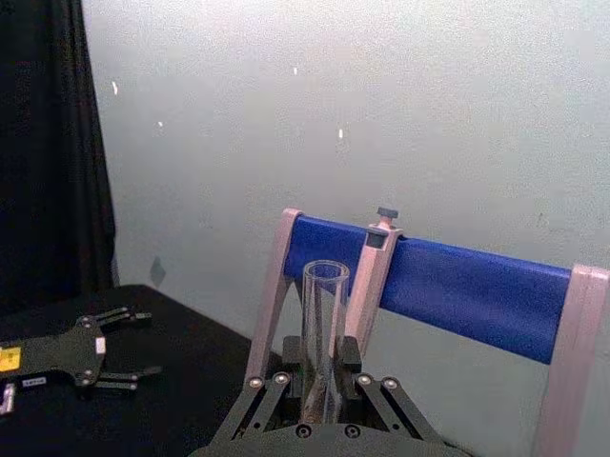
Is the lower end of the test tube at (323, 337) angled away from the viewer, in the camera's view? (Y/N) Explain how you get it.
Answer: Ends: lower (317, 423); upper (328, 260)
Axis, upper to lower (right, down, forward): (-0.05, 0.97, 0.22)
Result: Y
